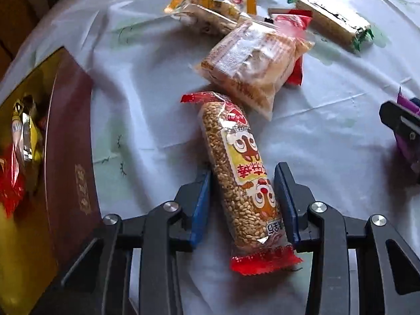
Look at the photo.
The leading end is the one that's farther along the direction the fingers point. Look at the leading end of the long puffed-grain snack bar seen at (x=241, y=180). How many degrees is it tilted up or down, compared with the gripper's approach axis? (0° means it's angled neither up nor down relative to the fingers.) up by 44°
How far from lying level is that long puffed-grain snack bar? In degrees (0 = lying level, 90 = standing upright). 1°
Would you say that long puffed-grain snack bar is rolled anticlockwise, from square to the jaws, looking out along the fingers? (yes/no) yes
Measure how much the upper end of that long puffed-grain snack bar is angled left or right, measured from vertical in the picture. left by 17°
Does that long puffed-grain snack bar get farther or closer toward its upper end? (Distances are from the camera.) farther
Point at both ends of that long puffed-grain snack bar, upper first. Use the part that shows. (x=214, y=86) and (x=270, y=272)
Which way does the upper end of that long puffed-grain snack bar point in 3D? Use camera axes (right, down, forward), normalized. (-0.21, -0.92, 0.34)
